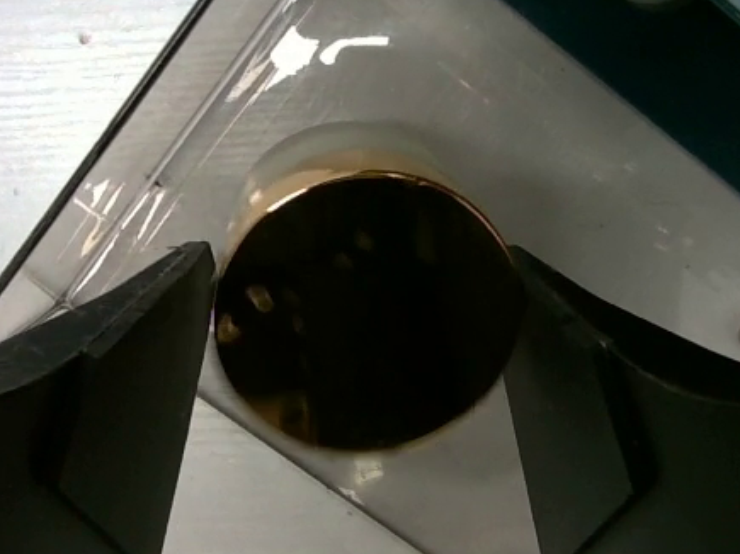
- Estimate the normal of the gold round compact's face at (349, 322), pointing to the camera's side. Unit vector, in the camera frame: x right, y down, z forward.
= x=0.00, y=0.23, z=-0.97
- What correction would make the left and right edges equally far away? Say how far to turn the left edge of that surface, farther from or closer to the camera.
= Turn it 2 degrees closer to the camera.
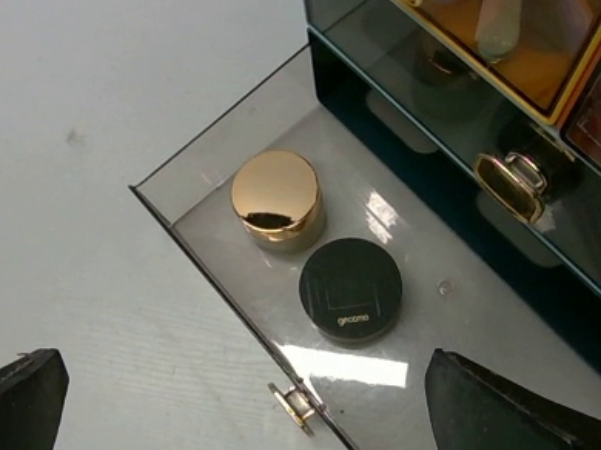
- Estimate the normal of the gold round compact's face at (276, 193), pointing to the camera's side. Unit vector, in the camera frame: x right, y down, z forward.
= x=-0.08, y=-0.33, z=-0.94
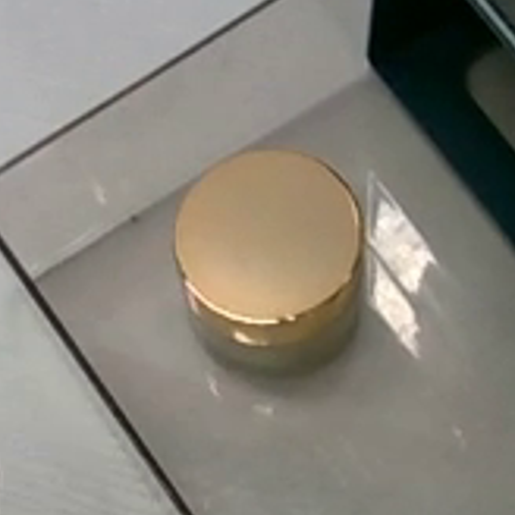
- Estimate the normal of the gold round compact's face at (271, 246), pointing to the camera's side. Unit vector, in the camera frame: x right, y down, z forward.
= x=0.00, y=-0.40, z=-0.91
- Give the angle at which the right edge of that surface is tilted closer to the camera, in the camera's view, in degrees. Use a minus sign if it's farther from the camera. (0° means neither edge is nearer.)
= -1
